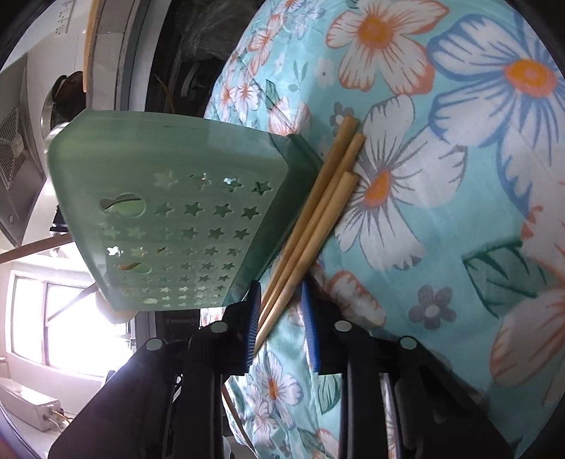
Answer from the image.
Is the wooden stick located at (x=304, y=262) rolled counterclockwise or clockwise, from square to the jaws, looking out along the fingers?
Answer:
Clockwise
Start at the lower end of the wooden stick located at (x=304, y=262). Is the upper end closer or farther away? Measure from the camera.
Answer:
Closer
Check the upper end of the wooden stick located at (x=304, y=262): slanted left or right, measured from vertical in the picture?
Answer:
Right
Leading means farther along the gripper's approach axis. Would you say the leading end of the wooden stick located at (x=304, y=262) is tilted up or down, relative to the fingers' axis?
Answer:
Down
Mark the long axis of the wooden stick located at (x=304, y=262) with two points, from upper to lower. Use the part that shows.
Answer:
(x=352, y=172) and (x=252, y=350)
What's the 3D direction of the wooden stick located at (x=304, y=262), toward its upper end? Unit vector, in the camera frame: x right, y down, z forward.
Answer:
(0.34, -0.79, -0.51)
